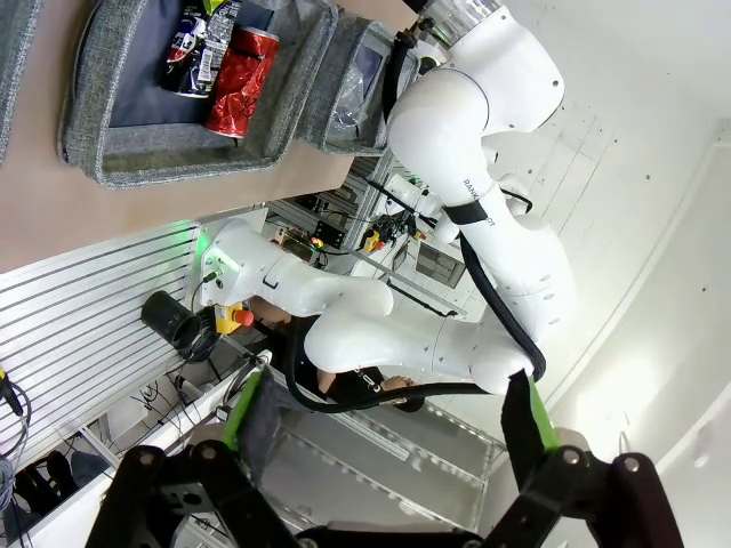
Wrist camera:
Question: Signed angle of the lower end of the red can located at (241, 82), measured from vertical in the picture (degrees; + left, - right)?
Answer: 19

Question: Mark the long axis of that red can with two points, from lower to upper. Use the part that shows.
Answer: (224, 135) and (260, 30)

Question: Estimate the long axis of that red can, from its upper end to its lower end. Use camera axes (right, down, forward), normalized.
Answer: x=-0.35, y=0.87, z=0.34

